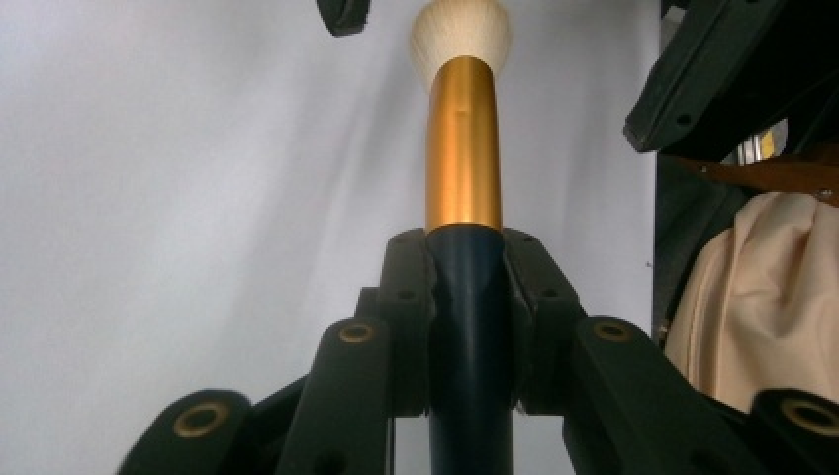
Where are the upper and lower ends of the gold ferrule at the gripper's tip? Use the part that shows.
(463, 58) and (464, 232)

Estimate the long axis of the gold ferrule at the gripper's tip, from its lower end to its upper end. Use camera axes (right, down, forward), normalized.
x=0.03, y=-0.94, z=0.34

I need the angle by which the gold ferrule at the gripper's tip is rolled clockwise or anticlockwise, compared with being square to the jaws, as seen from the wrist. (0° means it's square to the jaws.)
clockwise by 2°

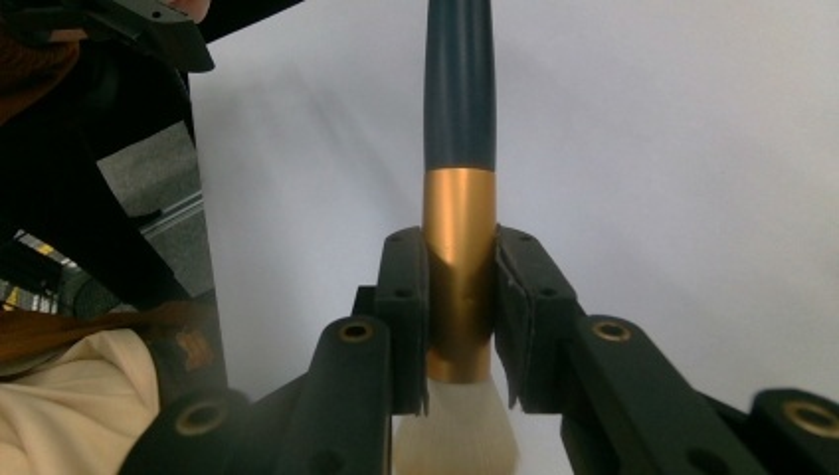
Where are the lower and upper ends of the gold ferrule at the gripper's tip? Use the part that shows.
(466, 382) and (457, 168)

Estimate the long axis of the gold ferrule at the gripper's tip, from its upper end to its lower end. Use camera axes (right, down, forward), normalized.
x=0.04, y=1.00, z=0.05

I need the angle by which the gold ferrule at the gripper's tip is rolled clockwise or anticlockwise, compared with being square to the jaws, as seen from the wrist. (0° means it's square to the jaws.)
anticlockwise by 3°

